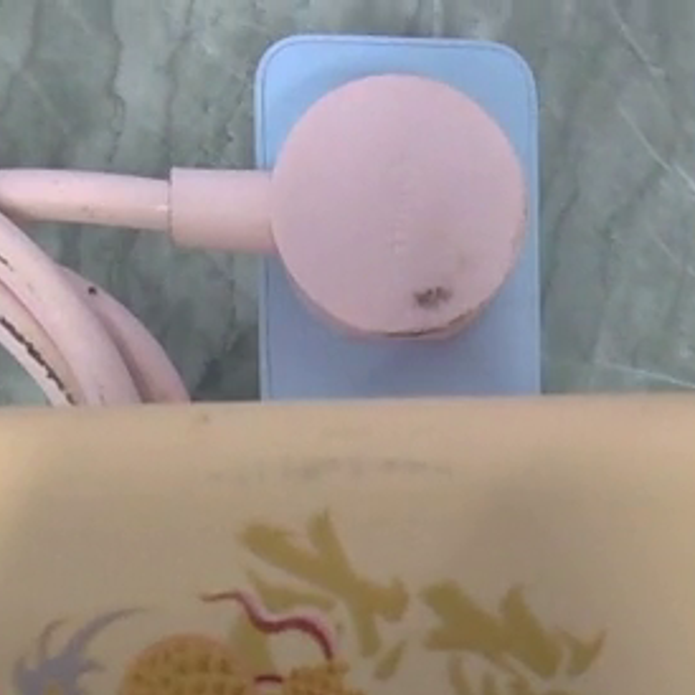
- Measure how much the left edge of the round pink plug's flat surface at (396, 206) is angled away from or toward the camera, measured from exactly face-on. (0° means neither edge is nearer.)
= 5 deg toward
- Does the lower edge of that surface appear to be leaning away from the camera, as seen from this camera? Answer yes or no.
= no
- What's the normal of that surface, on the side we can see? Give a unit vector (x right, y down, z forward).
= (0.05, -0.18, -0.98)
